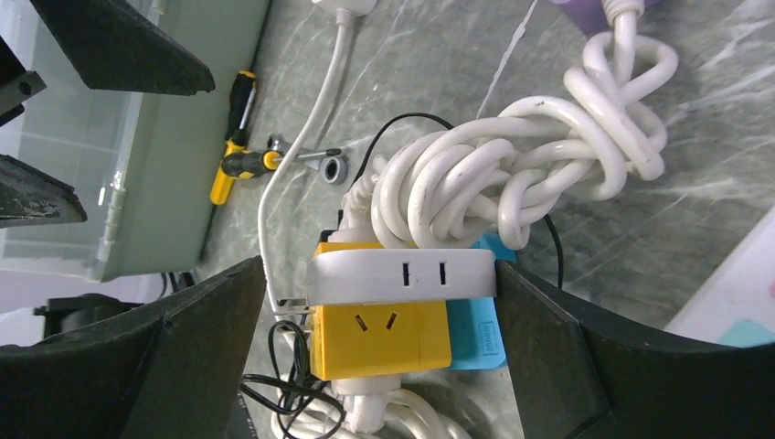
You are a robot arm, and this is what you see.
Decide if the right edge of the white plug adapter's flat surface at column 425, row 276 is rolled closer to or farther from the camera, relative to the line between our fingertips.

farther

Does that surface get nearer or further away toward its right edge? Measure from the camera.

further away

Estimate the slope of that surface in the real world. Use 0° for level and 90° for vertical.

63°

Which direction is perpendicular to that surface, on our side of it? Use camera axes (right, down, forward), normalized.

x=0.27, y=-0.10, z=-0.96

